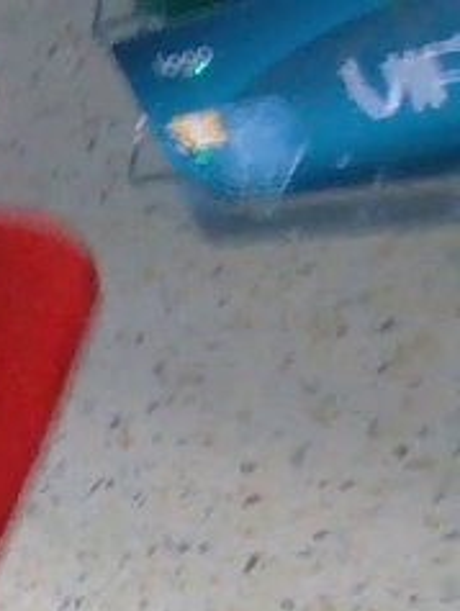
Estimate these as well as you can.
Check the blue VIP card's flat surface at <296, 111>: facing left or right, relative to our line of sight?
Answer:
left
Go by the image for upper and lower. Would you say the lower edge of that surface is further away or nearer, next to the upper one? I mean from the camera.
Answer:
further away
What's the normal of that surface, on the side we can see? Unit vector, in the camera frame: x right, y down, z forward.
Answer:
x=-0.43, y=0.70, z=-0.57
